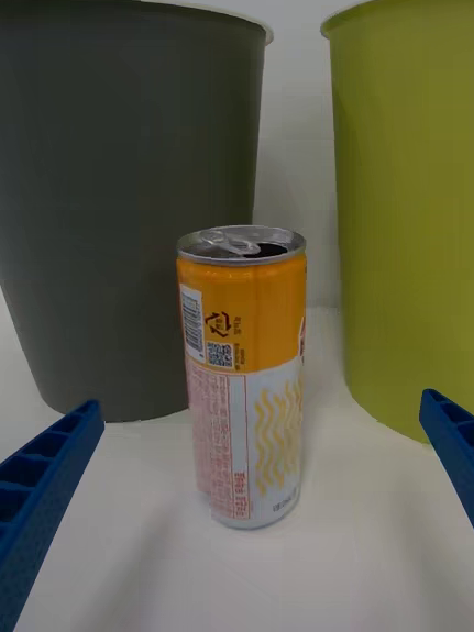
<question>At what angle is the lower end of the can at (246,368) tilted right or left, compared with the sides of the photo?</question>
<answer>1 degree left</answer>
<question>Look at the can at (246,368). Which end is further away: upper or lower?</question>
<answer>Lower</answer>
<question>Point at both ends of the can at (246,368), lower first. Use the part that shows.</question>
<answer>(244,528) and (248,225)</answer>
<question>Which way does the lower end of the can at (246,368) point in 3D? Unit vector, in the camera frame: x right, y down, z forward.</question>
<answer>(0.00, 0.90, 0.43)</answer>
